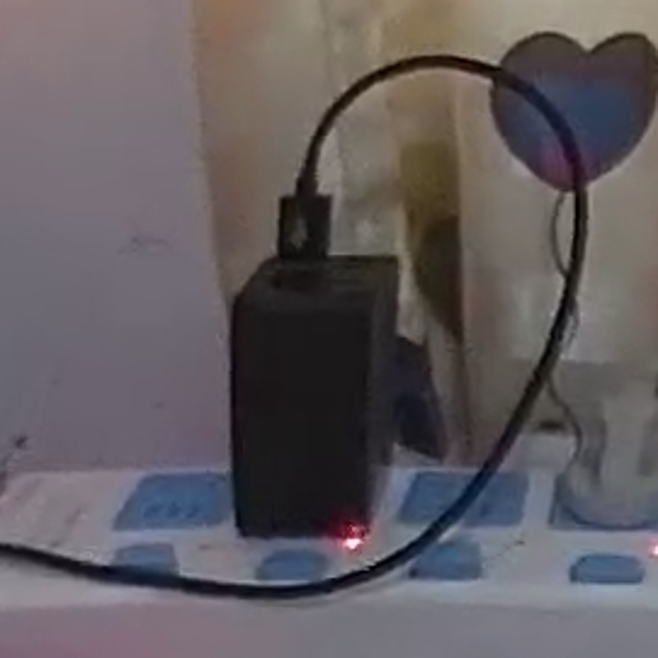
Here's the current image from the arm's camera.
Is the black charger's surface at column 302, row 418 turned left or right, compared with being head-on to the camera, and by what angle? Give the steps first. Normal (right, down, forward): [-0.11, 0.32, -0.94]
Result: 7° left
